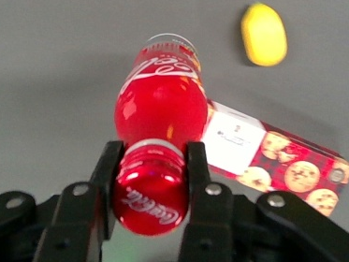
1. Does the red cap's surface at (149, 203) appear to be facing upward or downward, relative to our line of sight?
Down.
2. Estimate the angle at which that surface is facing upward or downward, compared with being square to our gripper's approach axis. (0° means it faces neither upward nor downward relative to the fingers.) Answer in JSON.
{"direction": "down", "degrees": 2}
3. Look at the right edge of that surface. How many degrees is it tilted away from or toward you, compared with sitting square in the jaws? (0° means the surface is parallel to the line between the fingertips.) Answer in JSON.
{"direction": "away", "degrees": 8}
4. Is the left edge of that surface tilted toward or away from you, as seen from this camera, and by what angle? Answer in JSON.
{"direction": "toward", "degrees": 5}
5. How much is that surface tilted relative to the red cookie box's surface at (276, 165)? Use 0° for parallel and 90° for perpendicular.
5 deg.
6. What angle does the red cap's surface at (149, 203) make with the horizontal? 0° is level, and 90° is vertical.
4 deg.
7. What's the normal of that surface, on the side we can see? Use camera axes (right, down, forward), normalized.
[0.13, 0.39, -0.91]
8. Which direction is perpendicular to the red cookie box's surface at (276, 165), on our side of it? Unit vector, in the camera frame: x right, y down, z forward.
[0.05, 0.41, -0.91]
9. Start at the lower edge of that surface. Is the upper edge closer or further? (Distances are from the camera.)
Closer.
